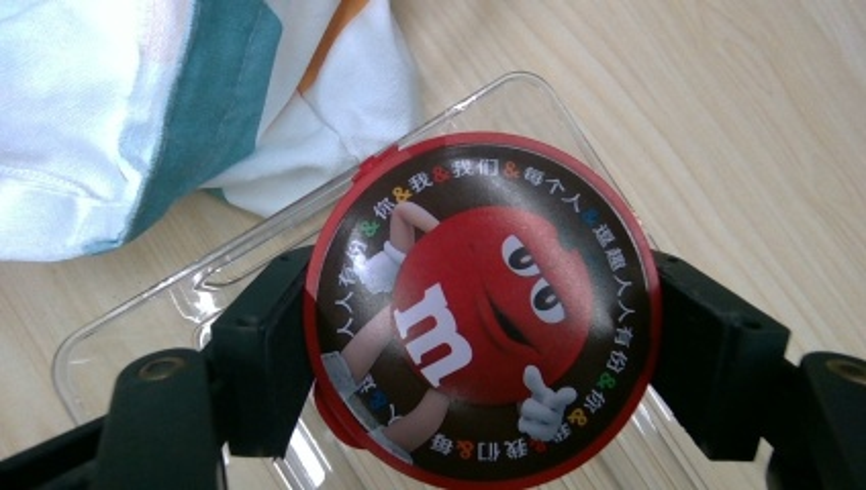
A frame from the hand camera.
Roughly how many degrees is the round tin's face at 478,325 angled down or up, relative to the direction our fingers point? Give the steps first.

Normal (right, down, forward): [0.02, 0.04, -1.00]
Fingers: [-0.01, -0.31, 0.95]
Result: up by 16°

